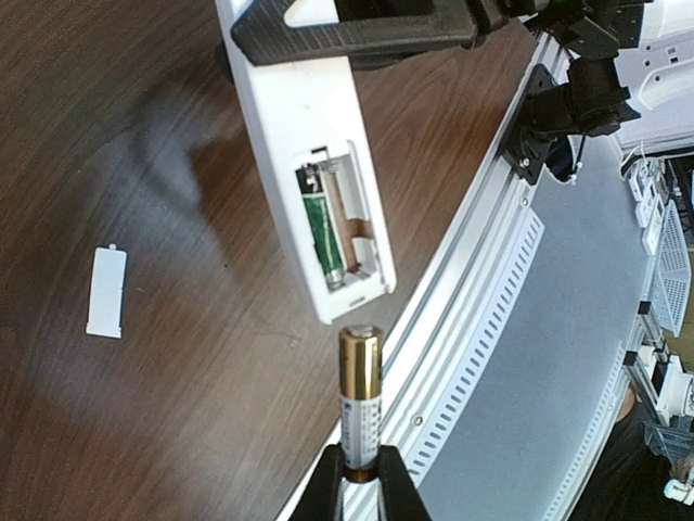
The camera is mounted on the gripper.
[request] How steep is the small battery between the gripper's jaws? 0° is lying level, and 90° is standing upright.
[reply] 11°.
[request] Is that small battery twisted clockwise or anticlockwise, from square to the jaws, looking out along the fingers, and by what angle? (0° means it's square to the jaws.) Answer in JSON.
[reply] {"direction": "none", "degrees": 0}
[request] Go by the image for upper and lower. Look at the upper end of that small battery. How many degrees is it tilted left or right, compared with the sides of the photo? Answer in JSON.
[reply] {"direction": "none", "degrees": 0}
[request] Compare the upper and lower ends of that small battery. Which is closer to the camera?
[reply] Upper.
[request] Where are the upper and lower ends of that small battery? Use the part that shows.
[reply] (361, 326) and (360, 482)
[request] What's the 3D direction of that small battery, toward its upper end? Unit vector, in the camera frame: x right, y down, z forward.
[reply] [-0.01, -0.98, -0.21]
